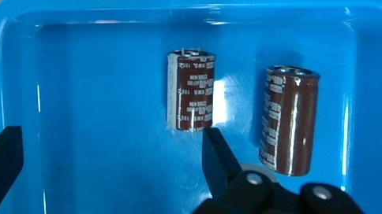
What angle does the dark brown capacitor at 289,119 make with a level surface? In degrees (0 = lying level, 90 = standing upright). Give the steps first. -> Ends: upper 295,67; lower 282,173
Axis, lower to upper (right, down, forward): (0.10, -0.93, -0.34)
Up: (0.06, 0.32, -0.94)
Result: 2°.
